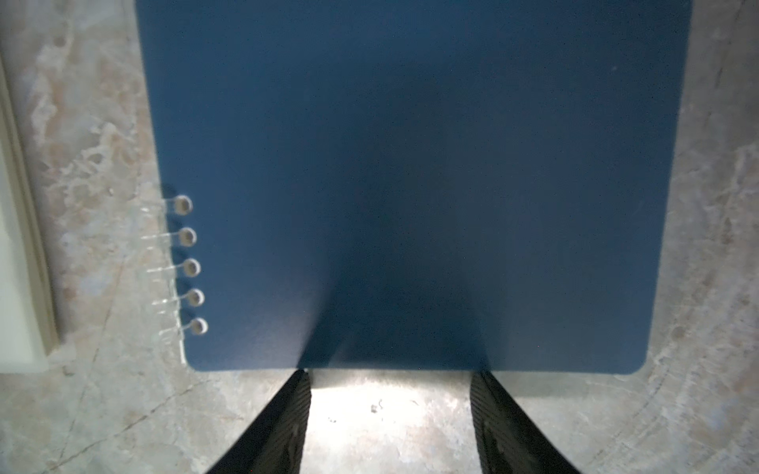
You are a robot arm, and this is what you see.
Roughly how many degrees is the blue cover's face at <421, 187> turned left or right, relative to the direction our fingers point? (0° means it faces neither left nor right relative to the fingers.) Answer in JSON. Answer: {"direction": "left", "degrees": 2}
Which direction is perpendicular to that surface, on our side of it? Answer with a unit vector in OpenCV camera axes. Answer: [-0.05, 0.17, -0.98]
